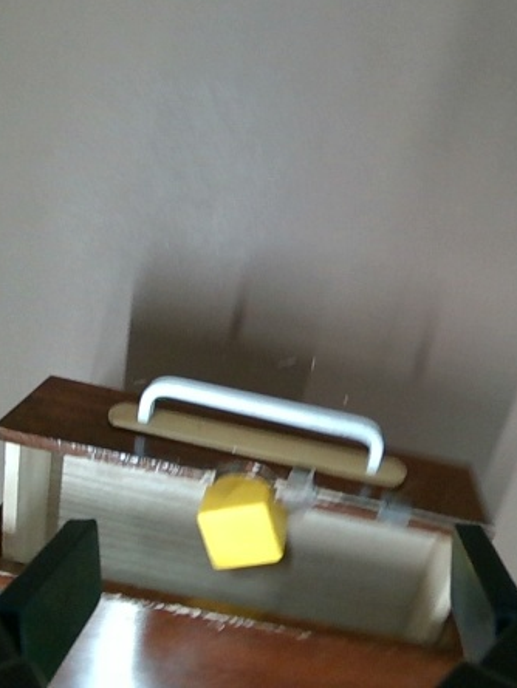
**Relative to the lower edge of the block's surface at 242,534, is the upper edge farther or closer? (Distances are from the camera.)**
closer

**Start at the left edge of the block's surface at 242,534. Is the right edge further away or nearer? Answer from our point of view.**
nearer

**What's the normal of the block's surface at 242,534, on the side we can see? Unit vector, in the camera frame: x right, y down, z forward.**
x=-0.15, y=0.39, z=-0.91

